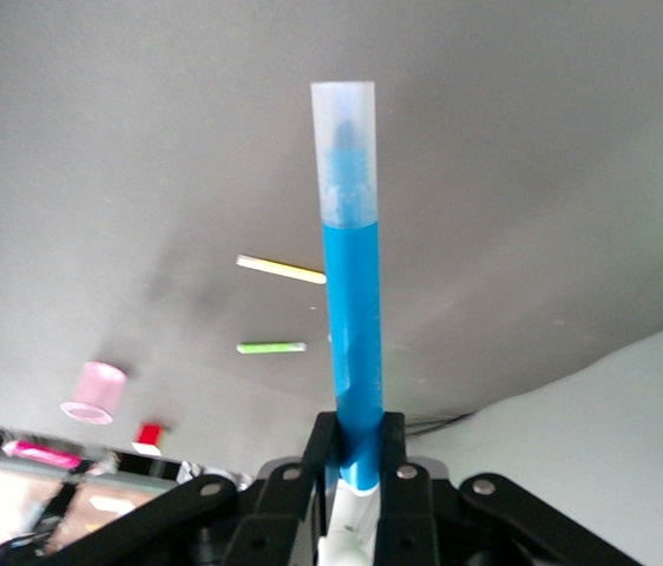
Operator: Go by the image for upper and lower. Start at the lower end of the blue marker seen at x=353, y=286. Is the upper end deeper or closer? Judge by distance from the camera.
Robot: closer
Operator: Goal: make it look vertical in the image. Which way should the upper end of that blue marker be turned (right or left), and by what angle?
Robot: turn it 3 deg right
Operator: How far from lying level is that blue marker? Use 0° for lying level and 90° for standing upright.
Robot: 30 deg
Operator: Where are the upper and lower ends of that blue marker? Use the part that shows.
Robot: x=342, y=82 and x=365, y=490
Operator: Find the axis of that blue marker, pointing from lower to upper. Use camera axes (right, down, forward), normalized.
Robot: (-0.07, -0.92, -0.38)
